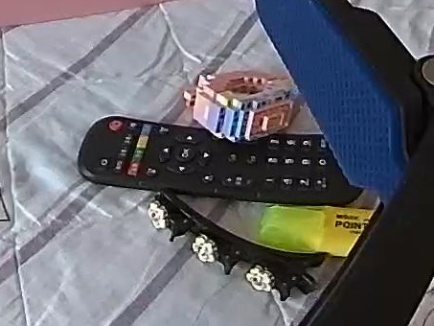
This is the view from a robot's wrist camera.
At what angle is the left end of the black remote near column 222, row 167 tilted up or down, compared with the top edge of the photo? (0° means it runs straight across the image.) 7° up
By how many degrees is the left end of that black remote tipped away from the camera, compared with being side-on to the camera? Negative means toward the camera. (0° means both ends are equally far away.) 1
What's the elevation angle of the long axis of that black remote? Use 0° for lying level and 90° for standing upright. 3°
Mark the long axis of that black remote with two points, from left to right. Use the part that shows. column 82, row 141 and column 363, row 178
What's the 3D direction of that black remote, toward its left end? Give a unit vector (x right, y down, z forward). (-0.98, -0.19, 0.02)
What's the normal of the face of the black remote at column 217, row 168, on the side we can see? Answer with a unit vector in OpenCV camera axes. (0.08, -0.53, -0.84)
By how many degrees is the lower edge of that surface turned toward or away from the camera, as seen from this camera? 32° toward the camera
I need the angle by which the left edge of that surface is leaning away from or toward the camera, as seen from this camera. 6° toward the camera
